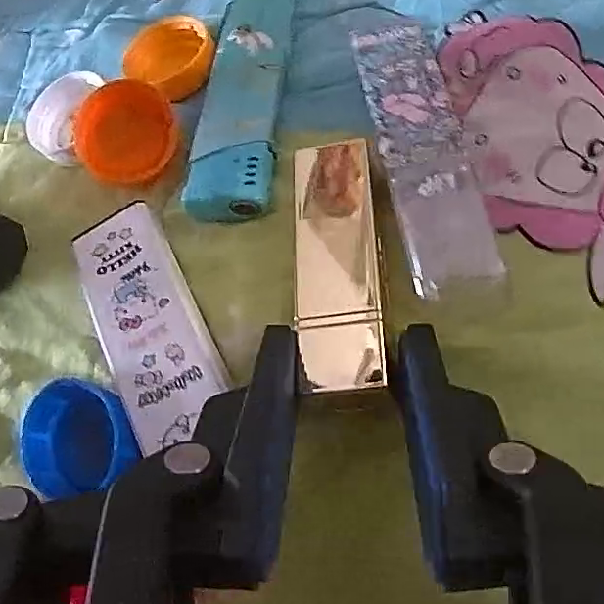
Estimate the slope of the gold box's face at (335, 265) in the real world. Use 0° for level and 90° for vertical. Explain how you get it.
Normal (right, down, forward): (-0.18, -0.45, -0.87)
Up: (-0.24, -0.37, -0.90)
Result: 6 degrees.
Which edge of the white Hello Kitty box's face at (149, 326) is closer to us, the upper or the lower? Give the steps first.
Normal (right, down, forward): (-0.26, -0.39, -0.88)
Result: The lower edge.
